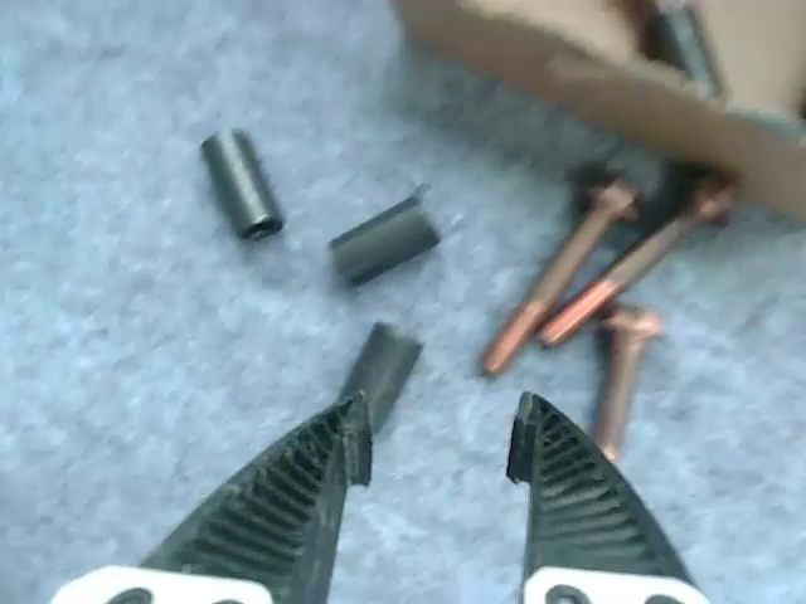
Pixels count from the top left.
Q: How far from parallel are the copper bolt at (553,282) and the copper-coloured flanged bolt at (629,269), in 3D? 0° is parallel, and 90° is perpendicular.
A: 14°
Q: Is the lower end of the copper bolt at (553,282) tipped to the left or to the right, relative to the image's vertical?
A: to the left
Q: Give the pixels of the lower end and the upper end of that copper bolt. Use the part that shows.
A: (486,373) and (626,183)
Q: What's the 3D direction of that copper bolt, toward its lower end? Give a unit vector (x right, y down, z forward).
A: [-0.57, 0.81, 0.12]
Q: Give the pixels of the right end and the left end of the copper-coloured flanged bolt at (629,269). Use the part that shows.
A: (728,188) and (541,341)
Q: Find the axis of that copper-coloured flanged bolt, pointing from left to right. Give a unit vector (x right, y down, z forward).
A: [0.75, -0.65, -0.14]
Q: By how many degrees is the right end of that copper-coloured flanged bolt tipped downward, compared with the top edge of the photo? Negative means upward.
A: -39
